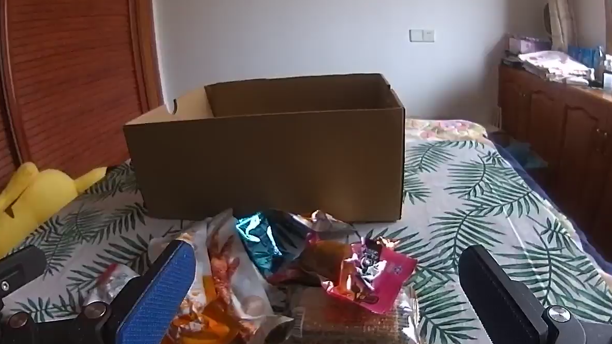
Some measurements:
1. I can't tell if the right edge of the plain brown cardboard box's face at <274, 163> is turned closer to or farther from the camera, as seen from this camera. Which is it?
Closer
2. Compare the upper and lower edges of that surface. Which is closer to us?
Upper
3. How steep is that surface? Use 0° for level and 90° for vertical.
88°
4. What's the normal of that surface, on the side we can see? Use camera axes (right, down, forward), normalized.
[-0.12, 0.47, -0.88]
